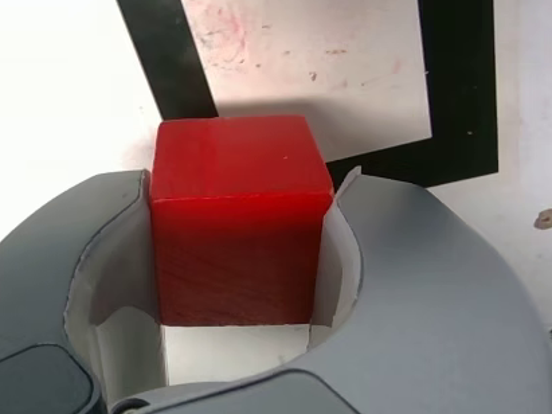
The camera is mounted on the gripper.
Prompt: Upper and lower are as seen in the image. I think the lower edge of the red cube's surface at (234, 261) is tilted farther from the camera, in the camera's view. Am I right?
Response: yes

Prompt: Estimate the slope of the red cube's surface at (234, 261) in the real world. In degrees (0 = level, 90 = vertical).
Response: 4 degrees

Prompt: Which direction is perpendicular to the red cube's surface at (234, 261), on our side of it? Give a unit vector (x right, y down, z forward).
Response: [0.10, 0.49, -0.87]

